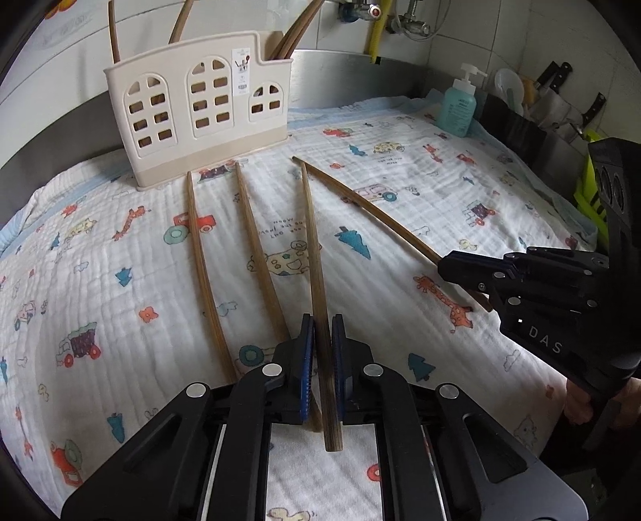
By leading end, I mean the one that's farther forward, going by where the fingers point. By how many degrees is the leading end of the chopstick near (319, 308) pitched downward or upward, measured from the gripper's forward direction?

upward by 35°

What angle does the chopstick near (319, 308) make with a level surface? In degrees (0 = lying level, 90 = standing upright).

1°

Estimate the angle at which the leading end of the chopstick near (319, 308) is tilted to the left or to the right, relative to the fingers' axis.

to the left by 7°

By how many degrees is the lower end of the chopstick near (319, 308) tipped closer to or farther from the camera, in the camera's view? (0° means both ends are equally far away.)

closer to the camera by 41°

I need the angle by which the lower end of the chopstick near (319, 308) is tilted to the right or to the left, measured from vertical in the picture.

to the right by 6°

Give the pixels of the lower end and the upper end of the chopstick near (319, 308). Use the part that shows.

(335, 451) and (305, 162)

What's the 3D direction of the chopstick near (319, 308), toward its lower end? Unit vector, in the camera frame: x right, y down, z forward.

[0.09, 0.78, -0.62]

